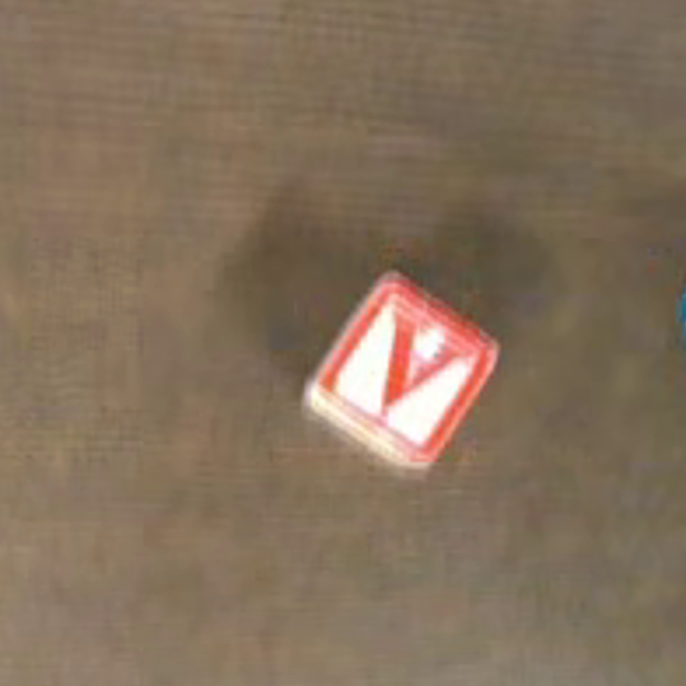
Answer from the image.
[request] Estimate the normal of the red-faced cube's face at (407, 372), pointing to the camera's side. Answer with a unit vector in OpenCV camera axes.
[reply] [0.09, -0.09, -0.99]
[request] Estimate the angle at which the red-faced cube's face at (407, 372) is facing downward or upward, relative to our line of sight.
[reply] 4 deg up
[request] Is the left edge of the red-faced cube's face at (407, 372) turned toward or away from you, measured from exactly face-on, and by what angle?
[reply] 9 deg toward
